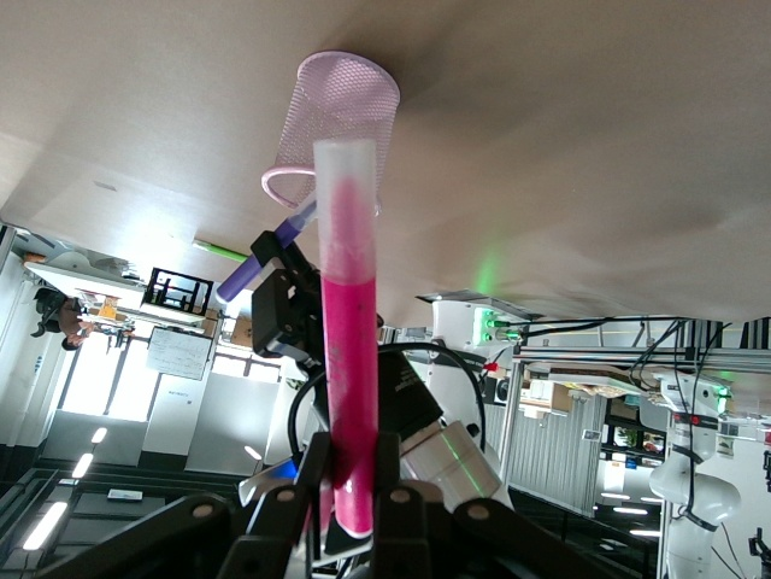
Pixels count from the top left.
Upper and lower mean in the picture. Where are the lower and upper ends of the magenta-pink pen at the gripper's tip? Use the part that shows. column 357, row 536 and column 344, row 140
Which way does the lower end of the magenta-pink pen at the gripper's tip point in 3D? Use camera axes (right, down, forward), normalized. [0.01, 0.94, 0.33]
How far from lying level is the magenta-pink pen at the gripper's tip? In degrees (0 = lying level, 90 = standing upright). 57°
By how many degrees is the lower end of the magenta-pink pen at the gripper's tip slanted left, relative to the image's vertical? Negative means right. -2
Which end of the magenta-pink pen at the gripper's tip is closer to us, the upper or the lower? upper
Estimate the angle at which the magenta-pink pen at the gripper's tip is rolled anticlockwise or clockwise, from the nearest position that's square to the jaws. 0°
